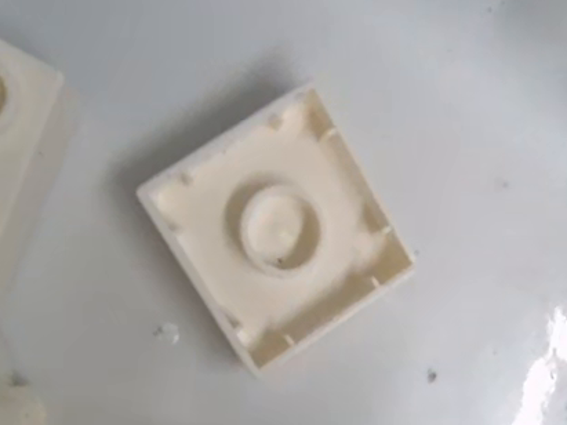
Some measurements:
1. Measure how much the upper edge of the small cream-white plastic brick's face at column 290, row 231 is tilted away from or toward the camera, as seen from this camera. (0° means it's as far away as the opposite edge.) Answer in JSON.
{"direction": "toward", "degrees": 1}
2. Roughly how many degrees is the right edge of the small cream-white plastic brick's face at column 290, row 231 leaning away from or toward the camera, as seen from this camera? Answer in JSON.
{"direction": "away", "degrees": 3}
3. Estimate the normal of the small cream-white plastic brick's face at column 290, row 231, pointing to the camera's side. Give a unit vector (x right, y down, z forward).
[0.05, -0.01, -1.00]
